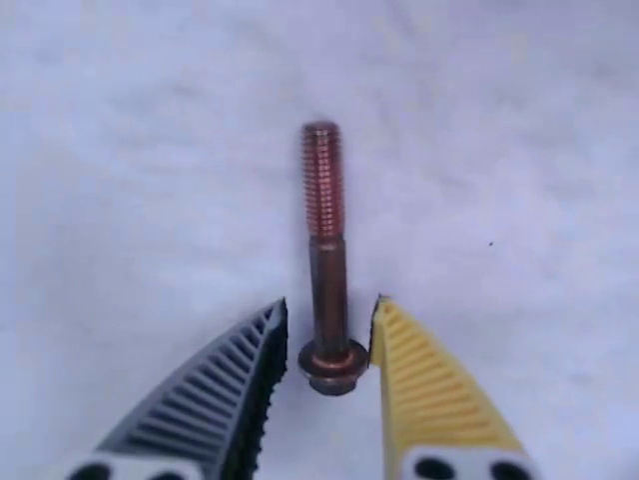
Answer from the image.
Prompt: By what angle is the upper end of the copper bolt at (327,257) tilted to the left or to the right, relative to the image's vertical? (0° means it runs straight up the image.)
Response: 3 degrees to the left

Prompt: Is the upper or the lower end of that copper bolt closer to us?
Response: the upper end

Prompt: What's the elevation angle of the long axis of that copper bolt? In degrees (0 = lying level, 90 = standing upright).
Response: 7 degrees

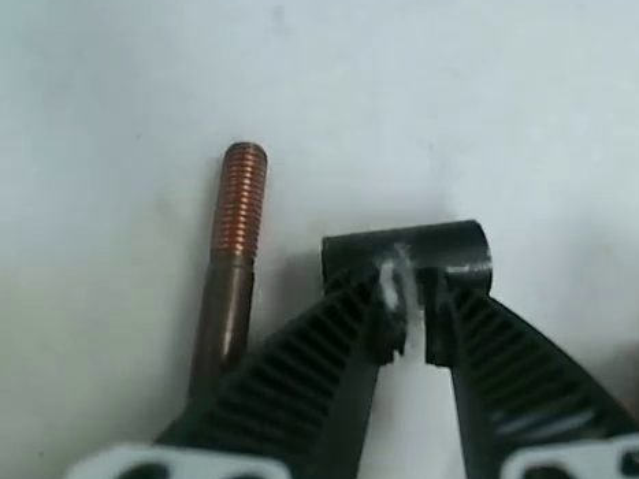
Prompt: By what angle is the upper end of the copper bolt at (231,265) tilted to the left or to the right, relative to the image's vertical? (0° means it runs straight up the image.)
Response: 7 degrees to the right

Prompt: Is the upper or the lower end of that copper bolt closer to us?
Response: the lower end

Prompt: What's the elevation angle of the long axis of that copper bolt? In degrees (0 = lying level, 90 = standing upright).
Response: 3 degrees

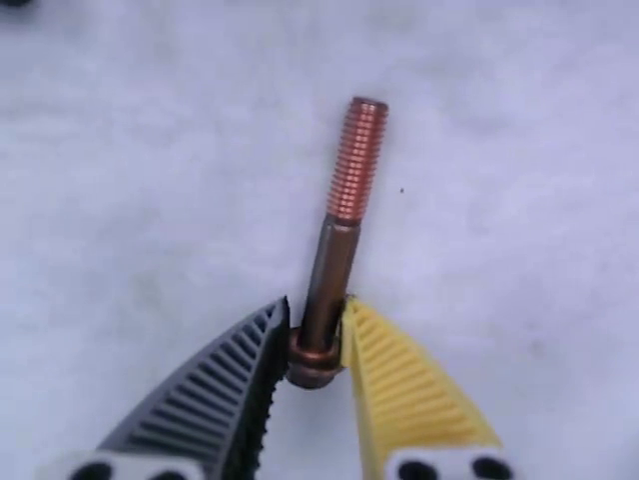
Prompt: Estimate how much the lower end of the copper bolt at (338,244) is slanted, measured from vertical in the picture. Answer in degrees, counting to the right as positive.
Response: -13

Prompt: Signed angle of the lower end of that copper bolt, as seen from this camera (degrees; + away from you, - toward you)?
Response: 17

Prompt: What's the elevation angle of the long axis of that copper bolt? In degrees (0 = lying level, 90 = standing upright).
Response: 7 degrees

